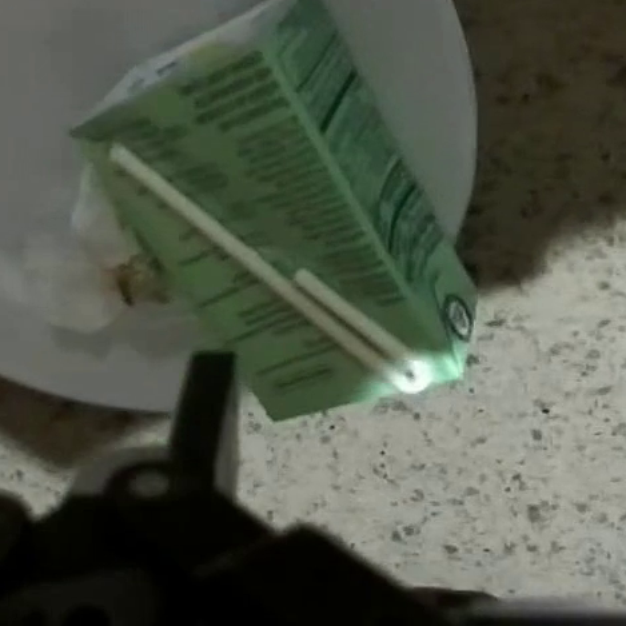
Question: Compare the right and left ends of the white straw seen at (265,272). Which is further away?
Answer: right

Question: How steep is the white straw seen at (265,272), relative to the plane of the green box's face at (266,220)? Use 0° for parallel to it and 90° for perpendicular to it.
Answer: 2°

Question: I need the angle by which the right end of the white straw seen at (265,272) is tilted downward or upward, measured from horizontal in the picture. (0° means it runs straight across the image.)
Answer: down by 39°

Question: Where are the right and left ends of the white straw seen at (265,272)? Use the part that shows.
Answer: (416,395) and (111,147)

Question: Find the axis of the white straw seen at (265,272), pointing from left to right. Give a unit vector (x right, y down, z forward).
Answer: (0.76, 0.61, 0.23)

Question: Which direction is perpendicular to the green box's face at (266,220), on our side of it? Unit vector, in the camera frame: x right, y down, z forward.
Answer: (-0.24, 0.63, -0.74)

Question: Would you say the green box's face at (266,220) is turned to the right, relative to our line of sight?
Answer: no

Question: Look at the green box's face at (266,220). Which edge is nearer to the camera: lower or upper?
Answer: upper

